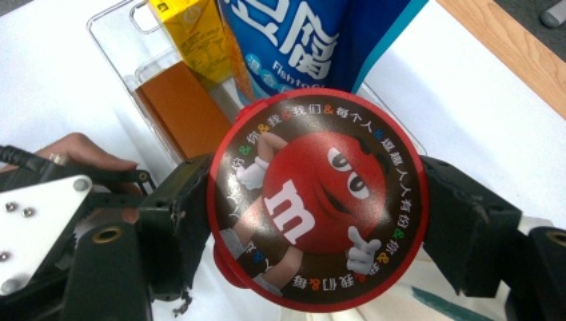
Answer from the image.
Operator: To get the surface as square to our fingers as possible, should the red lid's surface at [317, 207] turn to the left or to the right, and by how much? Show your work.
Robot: Normal (right, down, forward): (-0.01, -0.06, -1.00)
Fingers: (-0.01, -0.31, 0.95)
Result: Turn it to the right by 1°.
